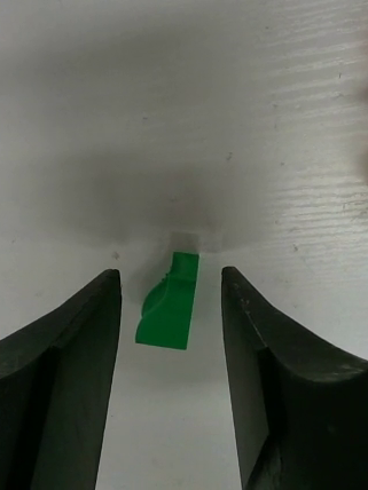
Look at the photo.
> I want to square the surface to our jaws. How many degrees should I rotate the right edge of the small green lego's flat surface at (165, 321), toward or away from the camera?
turn it away from the camera by 5 degrees
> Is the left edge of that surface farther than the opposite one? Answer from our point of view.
yes
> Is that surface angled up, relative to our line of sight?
no
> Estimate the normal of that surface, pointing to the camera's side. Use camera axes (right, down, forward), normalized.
x=-0.09, y=0.38, z=-0.92
